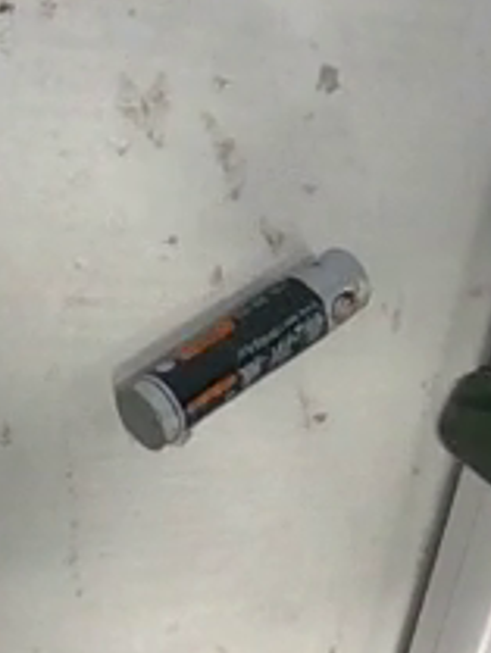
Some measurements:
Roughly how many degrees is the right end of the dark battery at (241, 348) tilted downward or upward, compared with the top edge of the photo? Upward by 34 deg
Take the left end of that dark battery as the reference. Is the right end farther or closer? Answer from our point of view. Farther
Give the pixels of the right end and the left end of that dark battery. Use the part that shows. (361, 267) and (126, 426)
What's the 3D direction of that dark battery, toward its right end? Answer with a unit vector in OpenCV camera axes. [0.71, -0.46, 0.54]
